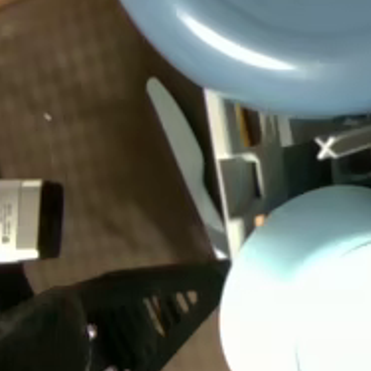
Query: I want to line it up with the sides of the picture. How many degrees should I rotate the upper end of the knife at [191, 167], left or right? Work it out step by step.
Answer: Ends: upper [156, 76]; lower [225, 257]
Result: turn it 21 deg right
